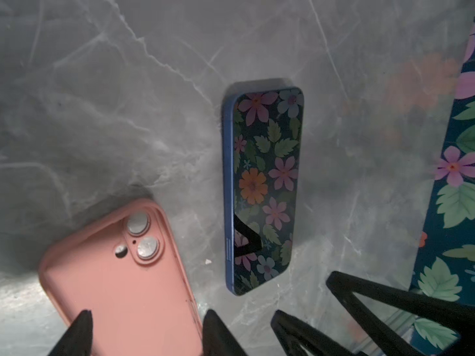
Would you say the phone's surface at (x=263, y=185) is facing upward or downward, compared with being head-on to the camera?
Downward.
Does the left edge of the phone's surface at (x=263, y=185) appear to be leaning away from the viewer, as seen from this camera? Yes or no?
No.
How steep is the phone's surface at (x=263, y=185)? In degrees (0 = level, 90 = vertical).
2 deg.
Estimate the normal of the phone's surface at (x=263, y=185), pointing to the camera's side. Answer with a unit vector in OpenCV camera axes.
x=0.70, y=0.16, z=-0.69
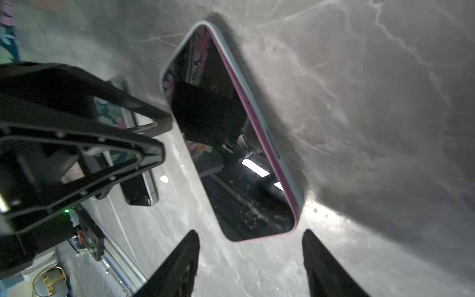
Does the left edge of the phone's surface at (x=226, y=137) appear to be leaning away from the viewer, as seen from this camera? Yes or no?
Yes.
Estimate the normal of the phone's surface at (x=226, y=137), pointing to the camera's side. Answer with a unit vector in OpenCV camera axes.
x=-0.54, y=0.21, z=-0.82
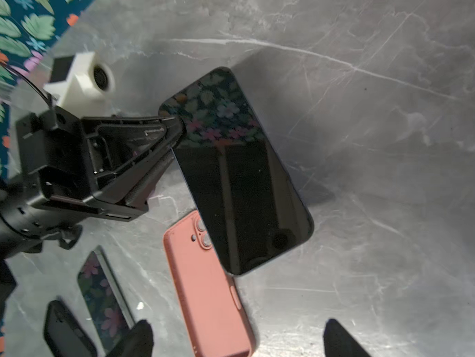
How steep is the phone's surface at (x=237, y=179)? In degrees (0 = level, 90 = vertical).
23 deg.
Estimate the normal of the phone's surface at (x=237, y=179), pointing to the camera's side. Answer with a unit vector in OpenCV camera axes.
x=-0.14, y=-0.35, z=-0.93
